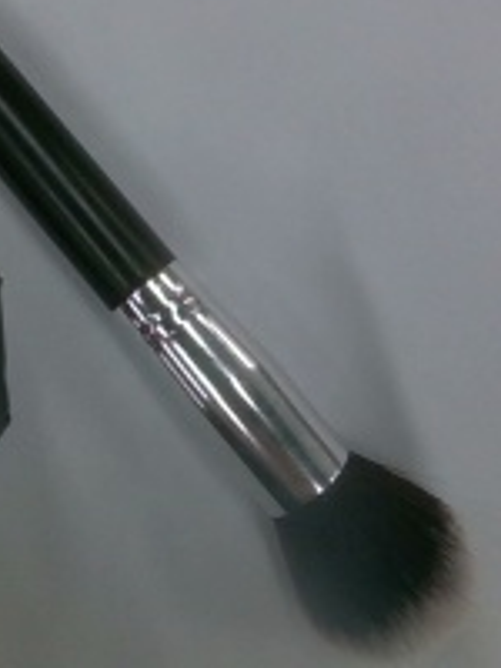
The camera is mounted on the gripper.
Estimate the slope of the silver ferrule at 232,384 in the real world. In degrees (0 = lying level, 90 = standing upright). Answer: 3°
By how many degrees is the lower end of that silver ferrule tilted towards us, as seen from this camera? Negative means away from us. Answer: -7
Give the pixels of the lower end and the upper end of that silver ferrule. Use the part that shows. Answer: 326,488 and 143,286
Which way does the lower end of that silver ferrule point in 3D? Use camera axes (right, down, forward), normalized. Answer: [0.67, 0.74, 0.08]
